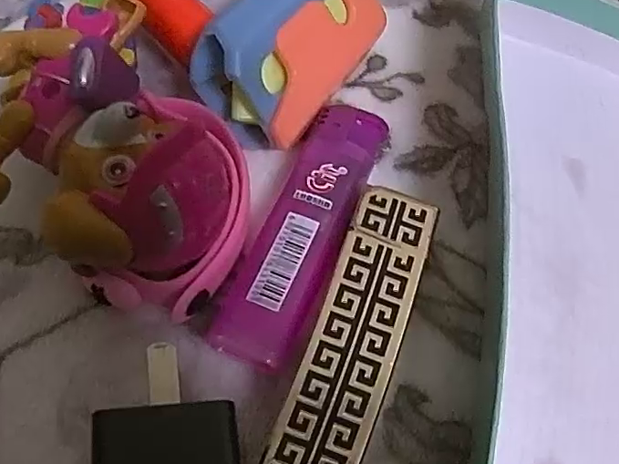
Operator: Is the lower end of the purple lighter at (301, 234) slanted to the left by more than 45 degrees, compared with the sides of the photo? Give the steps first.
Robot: Ends: lower (239, 360); upper (360, 107)
Result: No
